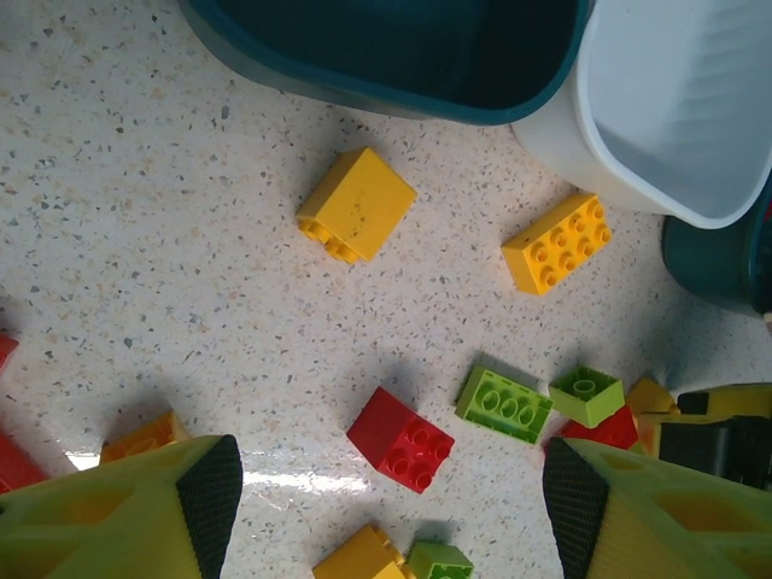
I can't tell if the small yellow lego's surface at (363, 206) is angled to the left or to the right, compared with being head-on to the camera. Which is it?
right
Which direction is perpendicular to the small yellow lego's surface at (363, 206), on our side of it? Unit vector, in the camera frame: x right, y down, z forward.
x=0.42, y=0.16, z=-0.89
